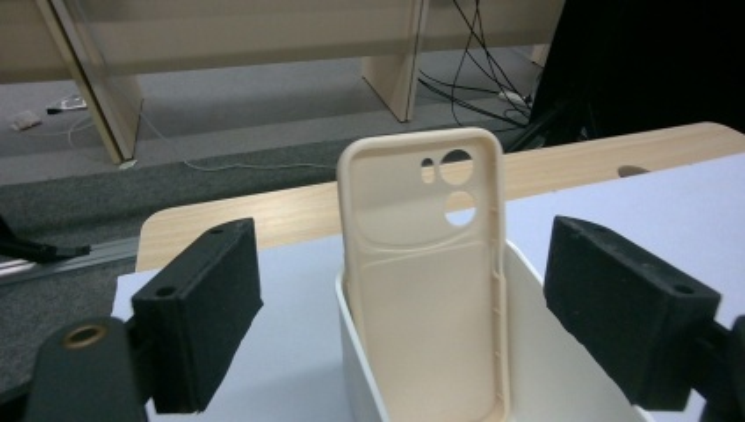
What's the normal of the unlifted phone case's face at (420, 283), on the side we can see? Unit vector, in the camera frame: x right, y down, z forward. (0.25, 0.16, -0.95)
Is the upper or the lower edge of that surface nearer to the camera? Upper
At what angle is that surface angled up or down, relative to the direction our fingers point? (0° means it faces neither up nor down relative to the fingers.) 8° up
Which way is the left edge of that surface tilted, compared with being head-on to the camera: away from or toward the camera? Toward
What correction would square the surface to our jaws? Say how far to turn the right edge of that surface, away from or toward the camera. Turn it 14° toward the camera
